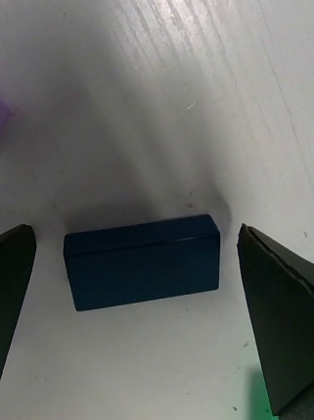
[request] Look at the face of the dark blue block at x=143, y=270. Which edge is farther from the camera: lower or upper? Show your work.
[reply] Normal (right, down, forward): (0.15, 0.49, -0.86)
Result: the lower edge
